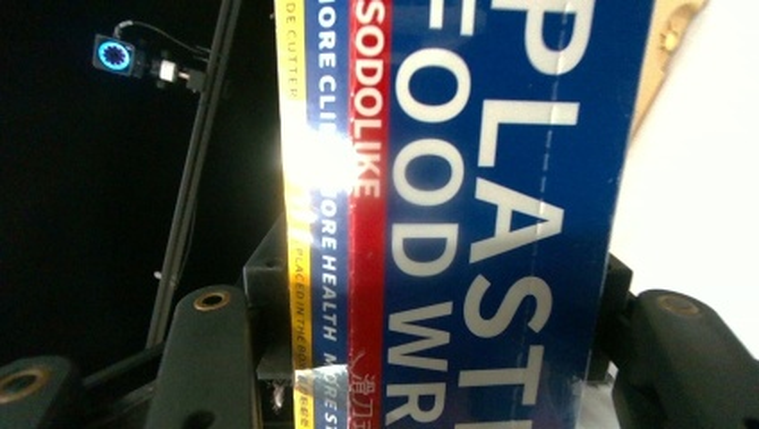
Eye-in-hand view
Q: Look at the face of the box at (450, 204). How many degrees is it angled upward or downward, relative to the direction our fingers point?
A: Up by 3°.
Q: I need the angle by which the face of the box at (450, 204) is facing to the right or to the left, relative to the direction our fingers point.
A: Right by 1°.
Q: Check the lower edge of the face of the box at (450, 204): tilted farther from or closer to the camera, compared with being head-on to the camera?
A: Farther.
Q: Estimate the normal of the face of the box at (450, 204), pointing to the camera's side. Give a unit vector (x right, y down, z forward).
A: (0.03, 0.26, -0.97)
